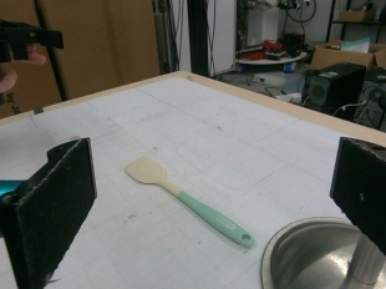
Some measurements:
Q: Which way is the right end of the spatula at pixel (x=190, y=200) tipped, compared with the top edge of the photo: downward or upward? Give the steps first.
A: Ends: right (x=252, y=245); left (x=132, y=159)
Result: Downward
